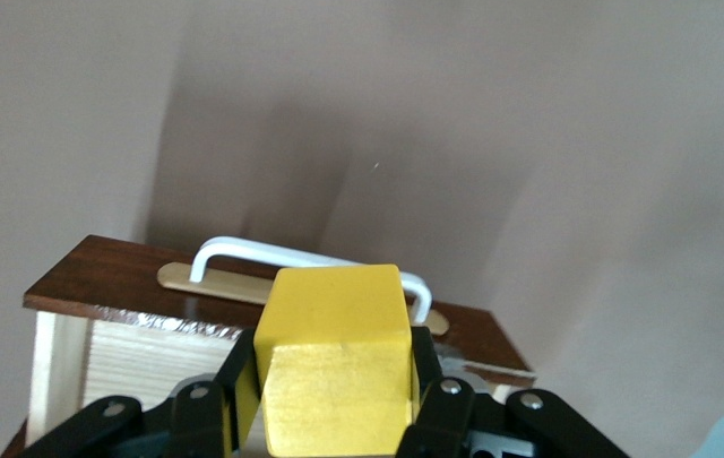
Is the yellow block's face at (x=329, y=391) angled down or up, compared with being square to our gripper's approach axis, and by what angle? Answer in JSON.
{"direction": "down", "degrees": 7}
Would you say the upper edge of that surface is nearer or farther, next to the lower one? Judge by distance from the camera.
nearer
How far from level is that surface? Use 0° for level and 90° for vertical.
12 degrees
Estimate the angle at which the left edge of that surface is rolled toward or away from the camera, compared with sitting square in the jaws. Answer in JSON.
{"direction": "away", "degrees": 2}
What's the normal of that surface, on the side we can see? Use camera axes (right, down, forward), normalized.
(-0.03, 0.32, -0.95)
